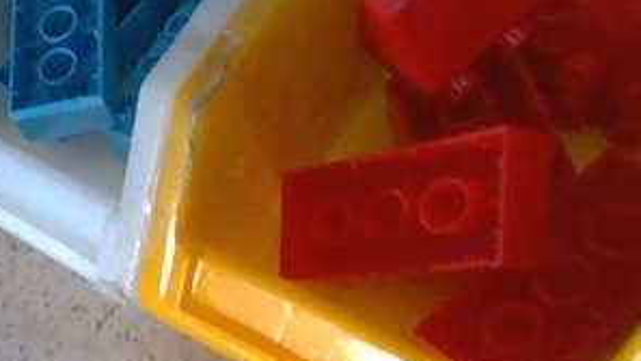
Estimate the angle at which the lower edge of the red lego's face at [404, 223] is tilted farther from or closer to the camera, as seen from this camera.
9° closer
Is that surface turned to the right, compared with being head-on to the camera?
No
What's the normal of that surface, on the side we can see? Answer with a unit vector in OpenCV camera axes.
(-0.59, -0.17, -0.79)
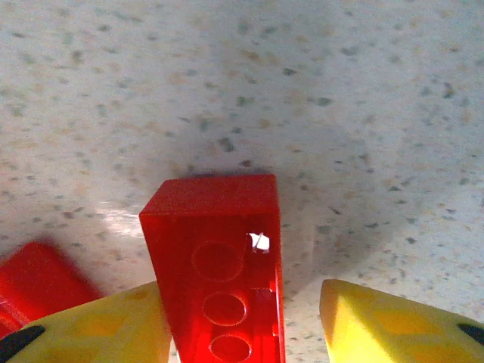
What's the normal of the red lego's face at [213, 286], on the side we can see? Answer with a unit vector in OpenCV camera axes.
(-0.04, 0.38, -0.92)
